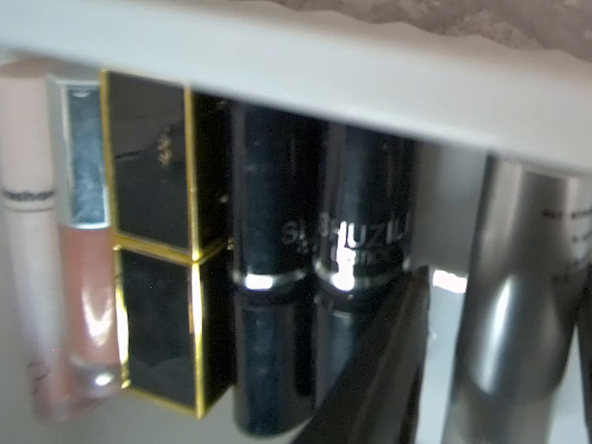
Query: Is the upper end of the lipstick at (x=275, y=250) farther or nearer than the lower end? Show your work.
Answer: Ends: upper (x=274, y=100); lower (x=276, y=434)
Axis, lower to upper (right, down, forward): x=-0.07, y=-0.89, z=-0.46
Result: nearer
